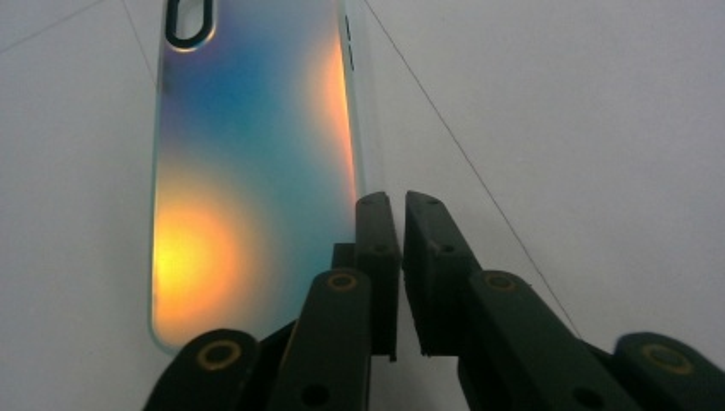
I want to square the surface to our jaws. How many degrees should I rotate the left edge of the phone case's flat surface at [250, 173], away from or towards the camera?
Turn it 7° towards the camera.
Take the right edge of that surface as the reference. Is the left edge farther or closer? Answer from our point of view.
Farther.
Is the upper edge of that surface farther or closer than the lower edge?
Farther.
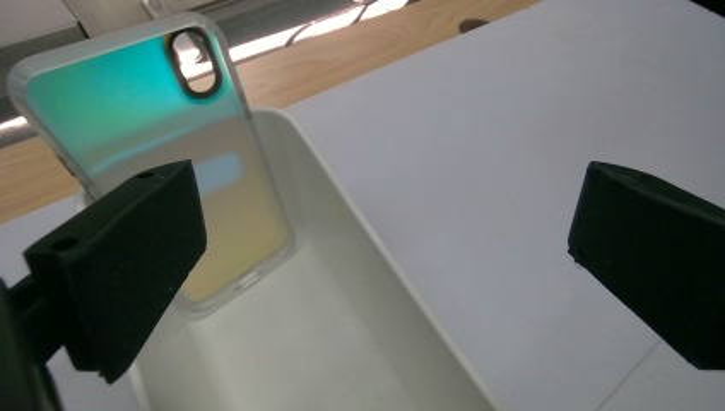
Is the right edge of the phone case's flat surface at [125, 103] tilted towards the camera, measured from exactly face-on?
No.
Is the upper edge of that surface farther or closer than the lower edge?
Closer.
